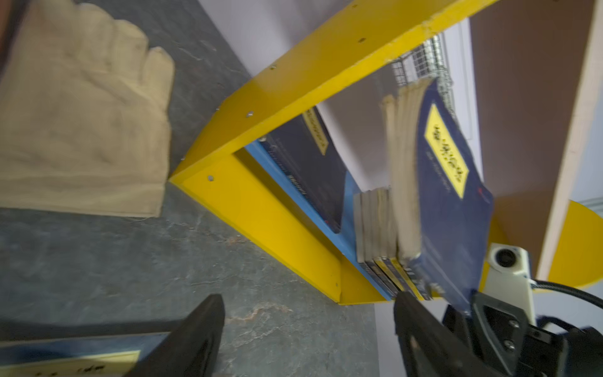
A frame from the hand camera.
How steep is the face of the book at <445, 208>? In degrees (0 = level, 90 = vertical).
26°
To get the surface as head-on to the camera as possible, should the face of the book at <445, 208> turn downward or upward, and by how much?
turn it down by 1°
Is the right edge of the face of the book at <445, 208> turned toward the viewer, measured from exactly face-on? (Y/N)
N
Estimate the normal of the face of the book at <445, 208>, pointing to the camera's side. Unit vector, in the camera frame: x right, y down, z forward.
[0.56, -0.05, -0.82]
